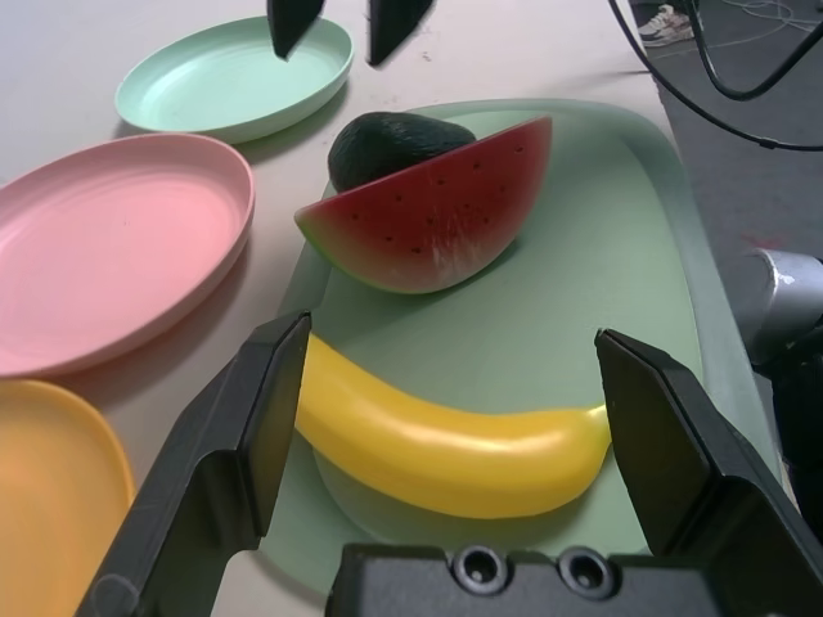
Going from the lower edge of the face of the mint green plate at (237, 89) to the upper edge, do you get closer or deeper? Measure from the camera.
Deeper.
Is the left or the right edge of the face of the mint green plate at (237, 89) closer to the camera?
The right edge.
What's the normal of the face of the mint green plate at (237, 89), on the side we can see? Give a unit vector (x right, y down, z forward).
[-0.13, -0.61, -0.78]
